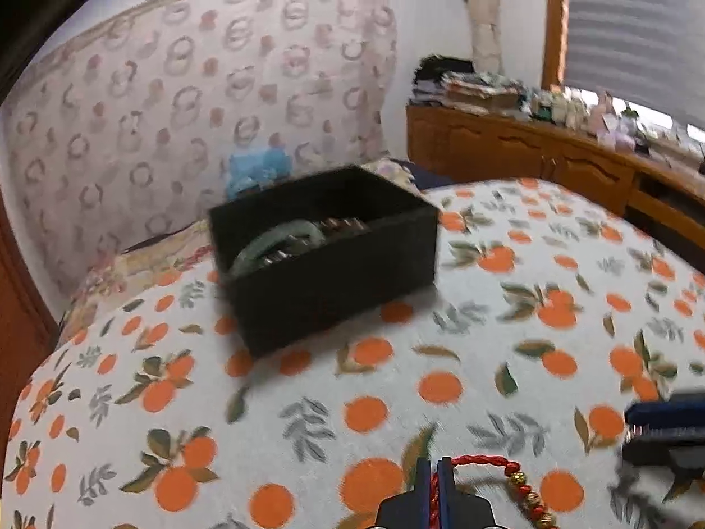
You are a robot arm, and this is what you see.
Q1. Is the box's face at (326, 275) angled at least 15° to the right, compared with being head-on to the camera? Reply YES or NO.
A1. YES

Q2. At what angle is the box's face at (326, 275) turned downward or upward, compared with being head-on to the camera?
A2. down by 31°

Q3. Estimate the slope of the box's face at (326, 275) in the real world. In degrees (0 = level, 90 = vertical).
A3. 89°

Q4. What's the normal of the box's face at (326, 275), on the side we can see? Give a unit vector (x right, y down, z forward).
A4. (0.42, 0.46, -0.78)

